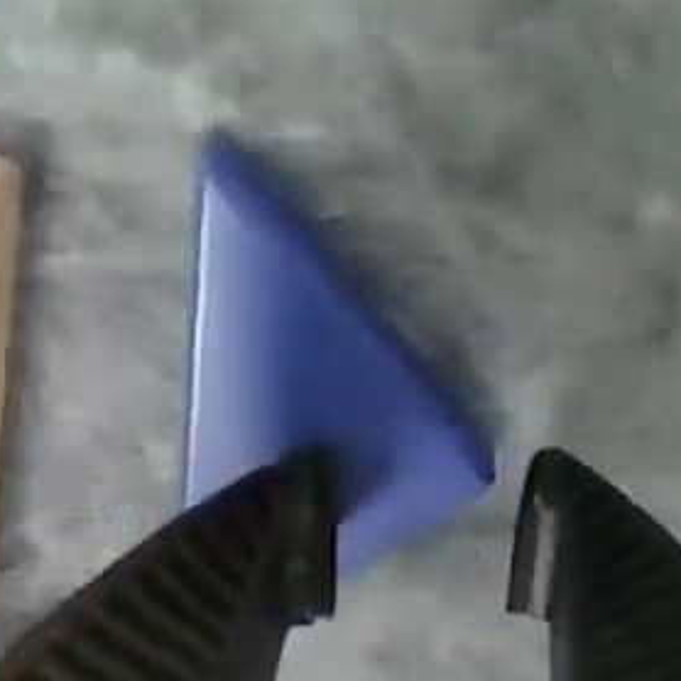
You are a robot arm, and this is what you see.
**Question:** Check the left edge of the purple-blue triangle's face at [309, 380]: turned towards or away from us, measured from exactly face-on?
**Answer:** Away

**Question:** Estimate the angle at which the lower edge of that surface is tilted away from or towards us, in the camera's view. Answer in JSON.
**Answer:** {"direction": "away", "degrees": 35}

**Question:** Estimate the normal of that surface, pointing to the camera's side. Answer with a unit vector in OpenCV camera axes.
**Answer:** x=-0.12, y=0.53, z=-0.84

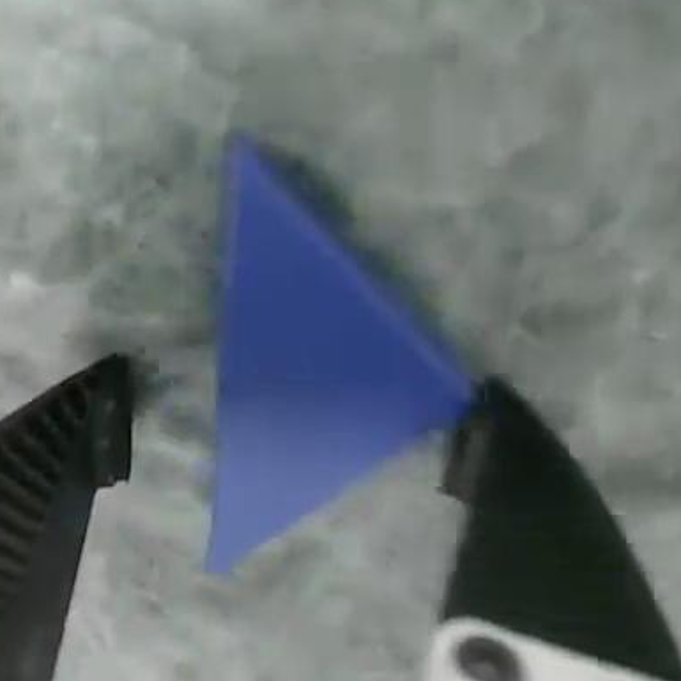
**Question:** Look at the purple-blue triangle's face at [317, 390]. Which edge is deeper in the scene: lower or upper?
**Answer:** The lower edge

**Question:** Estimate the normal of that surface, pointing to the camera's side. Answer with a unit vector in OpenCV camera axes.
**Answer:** x=0.13, y=0.45, z=-0.88

